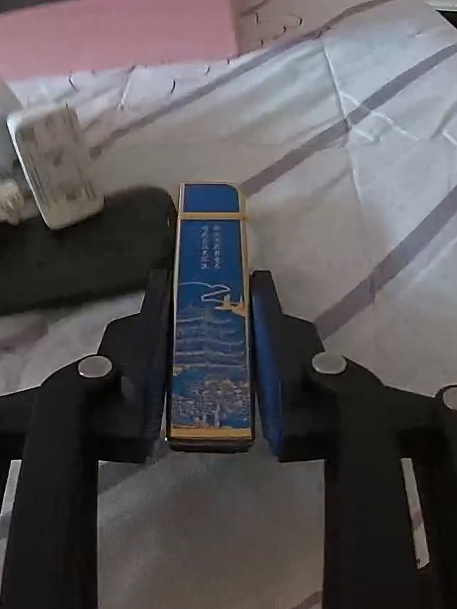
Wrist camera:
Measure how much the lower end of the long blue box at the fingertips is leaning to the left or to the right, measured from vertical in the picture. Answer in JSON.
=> {"direction": "right", "degrees": 1}
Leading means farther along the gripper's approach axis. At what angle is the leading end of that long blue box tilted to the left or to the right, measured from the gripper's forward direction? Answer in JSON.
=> {"direction": "none", "degrees": 0}
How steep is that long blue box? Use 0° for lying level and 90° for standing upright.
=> 10 deg
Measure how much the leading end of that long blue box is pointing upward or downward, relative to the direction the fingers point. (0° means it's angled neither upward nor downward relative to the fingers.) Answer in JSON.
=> {"direction": "up", "degrees": 20}
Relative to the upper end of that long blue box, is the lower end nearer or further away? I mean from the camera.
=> nearer
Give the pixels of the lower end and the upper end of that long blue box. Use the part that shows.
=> (x=213, y=453) and (x=209, y=182)
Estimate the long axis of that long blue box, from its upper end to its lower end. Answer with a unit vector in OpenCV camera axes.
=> x=0.04, y=0.79, z=-0.61
